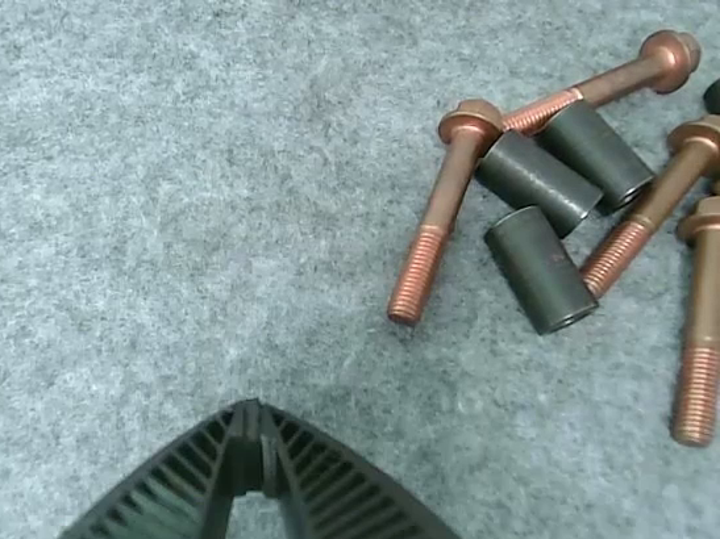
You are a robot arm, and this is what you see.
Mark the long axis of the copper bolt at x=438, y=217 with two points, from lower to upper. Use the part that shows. x=400, y=323 and x=480, y=100
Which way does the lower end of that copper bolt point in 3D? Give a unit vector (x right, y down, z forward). x=-0.33, y=0.84, z=-0.42
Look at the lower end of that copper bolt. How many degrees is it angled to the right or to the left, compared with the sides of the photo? 20 degrees to the left.
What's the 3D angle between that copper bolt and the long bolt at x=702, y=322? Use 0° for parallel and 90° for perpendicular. 8 degrees.
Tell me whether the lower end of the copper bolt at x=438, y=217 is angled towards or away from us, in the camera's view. Towards us.
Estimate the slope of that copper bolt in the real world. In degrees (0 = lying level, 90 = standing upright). 1 degree.
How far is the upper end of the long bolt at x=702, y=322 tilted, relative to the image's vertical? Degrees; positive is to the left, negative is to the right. -2
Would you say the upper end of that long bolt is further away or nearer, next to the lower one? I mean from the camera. Further away.
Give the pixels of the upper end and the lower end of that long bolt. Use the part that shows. x=706, y=197 and x=697, y=446
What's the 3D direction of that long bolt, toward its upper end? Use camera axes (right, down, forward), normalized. x=0.21, y=-0.89, z=0.40
